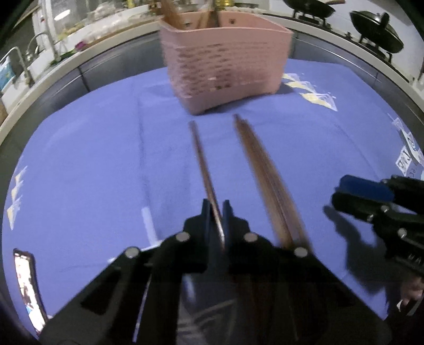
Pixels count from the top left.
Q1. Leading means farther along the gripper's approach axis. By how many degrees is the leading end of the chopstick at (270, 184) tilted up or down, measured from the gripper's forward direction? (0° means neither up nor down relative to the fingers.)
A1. up by 42°

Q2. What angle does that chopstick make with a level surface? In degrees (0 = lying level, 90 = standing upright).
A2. 1°

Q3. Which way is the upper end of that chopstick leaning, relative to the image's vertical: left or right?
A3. left

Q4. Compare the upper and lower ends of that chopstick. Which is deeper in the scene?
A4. the upper end

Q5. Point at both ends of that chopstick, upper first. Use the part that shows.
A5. (236, 114) and (298, 255)

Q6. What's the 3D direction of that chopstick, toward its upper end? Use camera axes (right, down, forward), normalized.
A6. x=-0.24, y=-0.83, z=0.50

